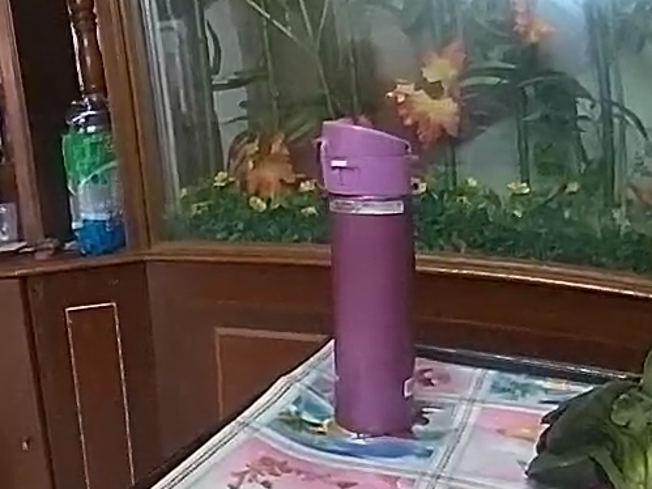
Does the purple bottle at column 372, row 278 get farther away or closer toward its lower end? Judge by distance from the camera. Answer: farther away
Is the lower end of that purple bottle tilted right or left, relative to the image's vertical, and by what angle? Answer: right by 2°
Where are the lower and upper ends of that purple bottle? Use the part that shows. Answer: column 373, row 438 and column 361, row 119
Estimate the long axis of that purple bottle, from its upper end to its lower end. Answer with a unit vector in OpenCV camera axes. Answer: (0.04, 0.99, 0.16)
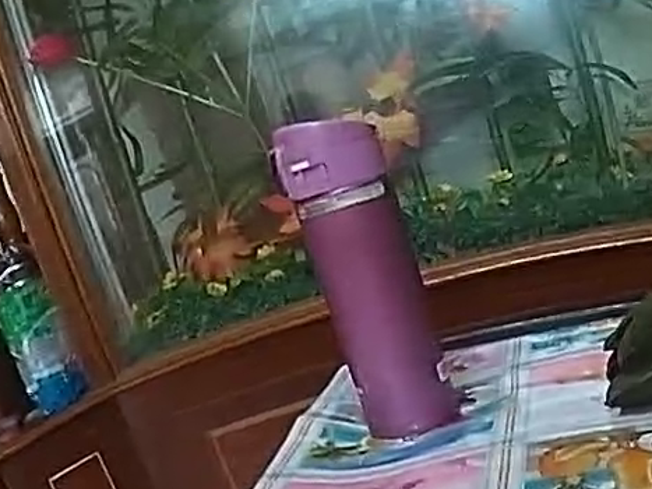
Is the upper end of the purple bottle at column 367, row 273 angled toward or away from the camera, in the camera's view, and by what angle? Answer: toward by 8°
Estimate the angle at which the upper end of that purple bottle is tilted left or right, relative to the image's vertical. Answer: left by 16°
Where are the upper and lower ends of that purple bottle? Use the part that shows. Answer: column 321, row 113 and column 413, row 436
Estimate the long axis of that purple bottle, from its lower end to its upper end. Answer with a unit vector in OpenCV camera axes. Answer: (-0.29, -0.95, -0.08)
